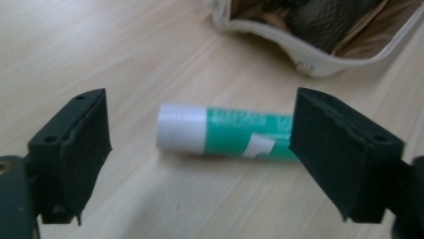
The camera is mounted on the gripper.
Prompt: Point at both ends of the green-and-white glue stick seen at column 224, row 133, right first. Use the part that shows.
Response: column 297, row 139 and column 157, row 127

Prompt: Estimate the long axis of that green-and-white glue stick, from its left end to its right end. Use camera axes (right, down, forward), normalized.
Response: x=0.99, y=0.08, z=0.12

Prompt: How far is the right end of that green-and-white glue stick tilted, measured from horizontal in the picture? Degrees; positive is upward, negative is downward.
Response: -5

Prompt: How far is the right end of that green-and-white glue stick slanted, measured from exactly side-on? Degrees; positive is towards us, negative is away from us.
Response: -10

